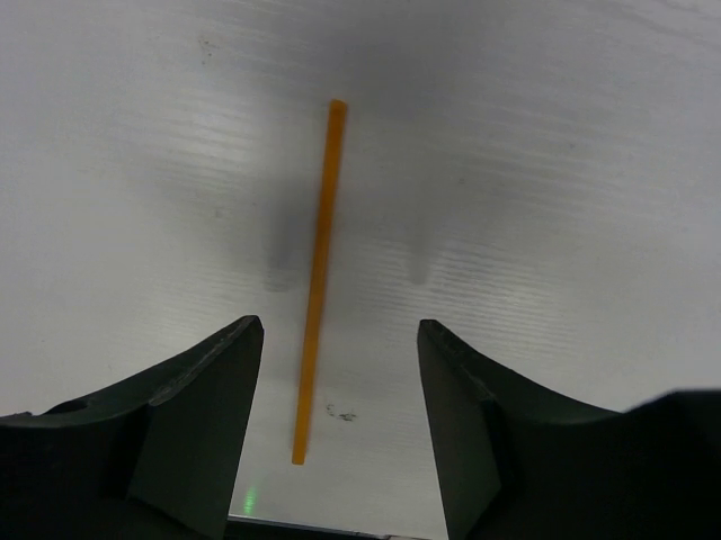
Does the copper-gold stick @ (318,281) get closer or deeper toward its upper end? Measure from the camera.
Closer
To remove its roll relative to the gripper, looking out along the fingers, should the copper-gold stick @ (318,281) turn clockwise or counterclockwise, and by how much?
Turn it 8° counterclockwise
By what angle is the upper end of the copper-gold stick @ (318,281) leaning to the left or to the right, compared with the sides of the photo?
6° to the right
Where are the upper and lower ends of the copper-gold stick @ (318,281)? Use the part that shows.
(338,99) and (298,465)
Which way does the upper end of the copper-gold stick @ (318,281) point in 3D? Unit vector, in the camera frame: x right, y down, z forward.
(0.14, -0.77, -0.62)
